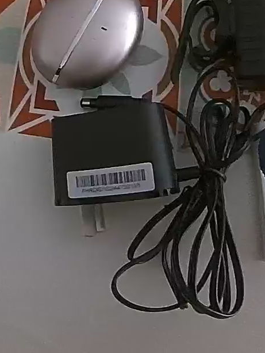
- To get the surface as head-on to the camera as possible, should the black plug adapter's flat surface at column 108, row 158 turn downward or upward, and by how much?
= turn it 7° downward
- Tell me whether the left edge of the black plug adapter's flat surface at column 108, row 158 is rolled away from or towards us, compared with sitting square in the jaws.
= away from us
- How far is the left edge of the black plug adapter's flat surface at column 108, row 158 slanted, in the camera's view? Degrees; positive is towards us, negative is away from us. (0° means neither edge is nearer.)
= -17
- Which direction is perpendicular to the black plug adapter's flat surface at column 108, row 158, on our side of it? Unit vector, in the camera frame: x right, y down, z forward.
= (-0.22, -0.06, -0.97)
